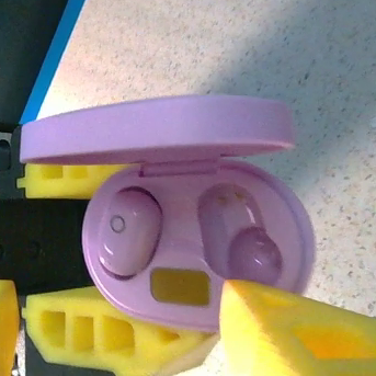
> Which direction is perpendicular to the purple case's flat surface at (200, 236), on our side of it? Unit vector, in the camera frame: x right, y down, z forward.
(-0.37, -0.01, -0.93)
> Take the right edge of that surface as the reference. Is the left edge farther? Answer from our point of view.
yes
